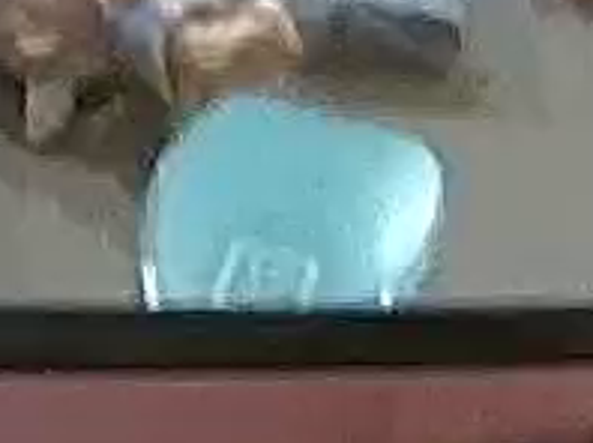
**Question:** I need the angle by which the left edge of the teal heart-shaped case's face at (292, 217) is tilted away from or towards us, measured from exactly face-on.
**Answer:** 7° towards

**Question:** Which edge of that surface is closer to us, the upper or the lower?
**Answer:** lower

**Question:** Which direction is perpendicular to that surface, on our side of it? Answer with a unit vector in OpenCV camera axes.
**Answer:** [0.09, -0.70, -0.71]

